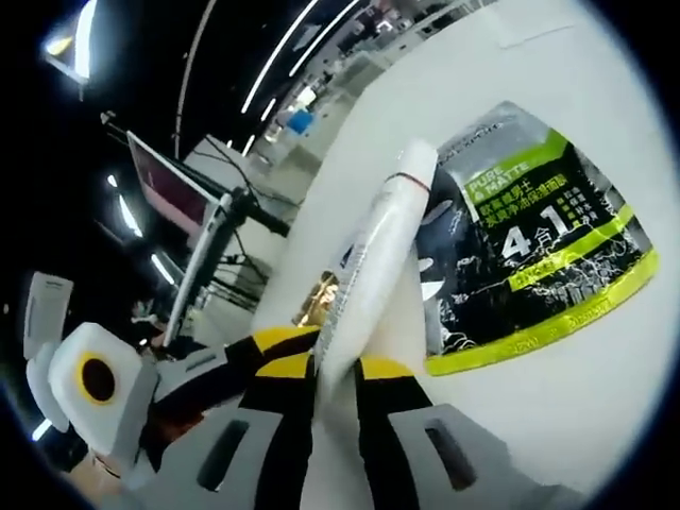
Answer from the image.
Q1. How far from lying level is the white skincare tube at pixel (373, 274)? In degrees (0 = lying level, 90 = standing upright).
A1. 2°

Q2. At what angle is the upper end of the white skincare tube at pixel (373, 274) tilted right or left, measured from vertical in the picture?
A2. 24° right

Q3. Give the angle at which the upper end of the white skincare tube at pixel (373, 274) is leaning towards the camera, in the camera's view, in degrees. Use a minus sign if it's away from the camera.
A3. -11

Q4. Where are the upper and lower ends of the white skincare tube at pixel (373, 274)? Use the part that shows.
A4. (424, 142) and (311, 401)

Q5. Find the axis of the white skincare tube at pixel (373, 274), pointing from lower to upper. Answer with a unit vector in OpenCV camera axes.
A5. x=0.41, y=-0.90, z=0.14

